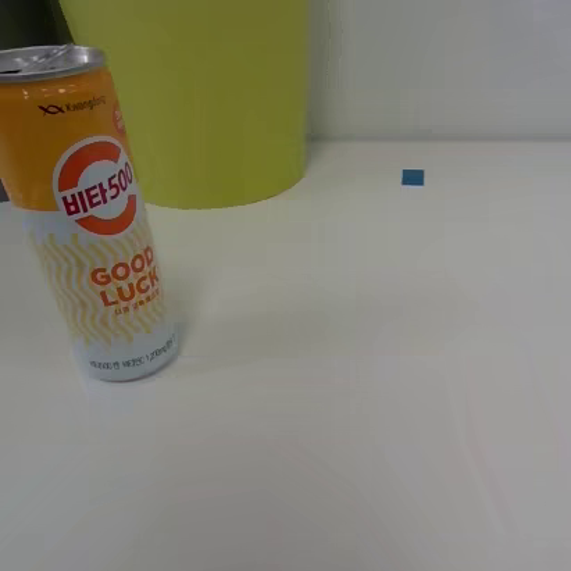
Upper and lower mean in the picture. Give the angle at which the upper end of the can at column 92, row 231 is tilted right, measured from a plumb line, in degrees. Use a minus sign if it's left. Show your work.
Ends: upper column 40, row 45; lower column 132, row 379
Axis, lower to upper (right, down, forward): x=-0.01, y=-0.88, z=-0.47
Up: x=-0.07, y=-0.88, z=-0.47
Result: 3
